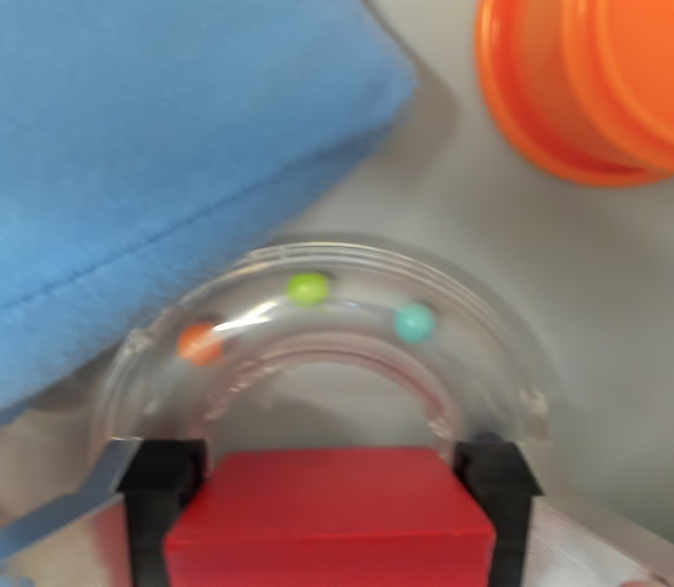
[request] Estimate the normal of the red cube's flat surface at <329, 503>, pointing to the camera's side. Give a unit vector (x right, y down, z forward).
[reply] [0.00, -0.99, -0.11]
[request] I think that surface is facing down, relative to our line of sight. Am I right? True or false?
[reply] false
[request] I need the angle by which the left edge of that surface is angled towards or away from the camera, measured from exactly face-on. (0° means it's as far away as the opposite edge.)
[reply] 2° away from the camera
